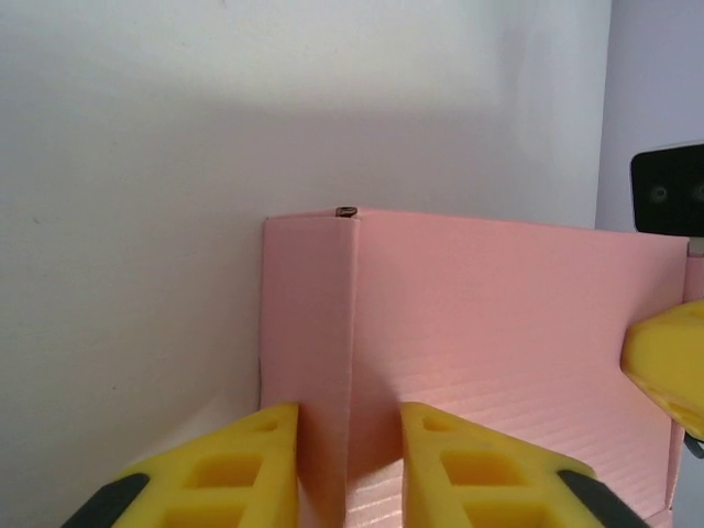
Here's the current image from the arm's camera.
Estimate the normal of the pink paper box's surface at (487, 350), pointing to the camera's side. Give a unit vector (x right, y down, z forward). (0.53, 0.07, -0.84)
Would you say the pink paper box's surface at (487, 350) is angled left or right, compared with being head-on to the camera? right
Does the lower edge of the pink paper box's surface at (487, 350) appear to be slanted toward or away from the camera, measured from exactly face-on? away
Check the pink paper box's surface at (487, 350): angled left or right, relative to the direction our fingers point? right
